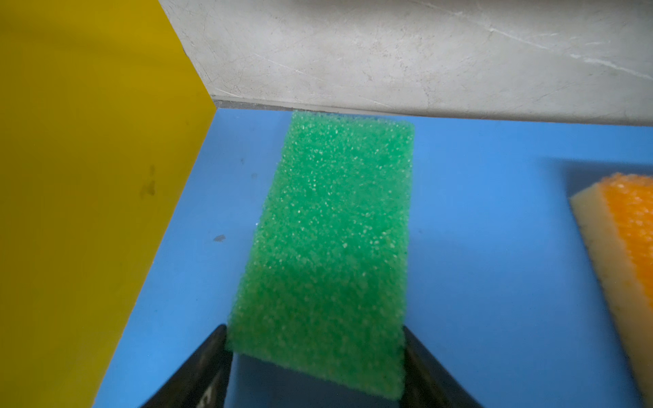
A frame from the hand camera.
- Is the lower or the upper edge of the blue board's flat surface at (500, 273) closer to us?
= the lower edge
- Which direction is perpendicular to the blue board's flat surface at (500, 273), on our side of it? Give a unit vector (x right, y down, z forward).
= [-0.04, -0.44, -0.90]
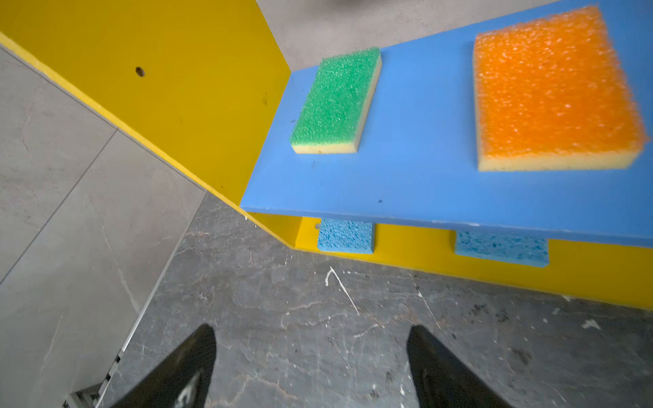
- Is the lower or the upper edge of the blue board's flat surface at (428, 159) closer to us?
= the lower edge
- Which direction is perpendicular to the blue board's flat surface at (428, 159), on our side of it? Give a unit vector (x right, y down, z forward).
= [-0.36, -0.45, -0.82]
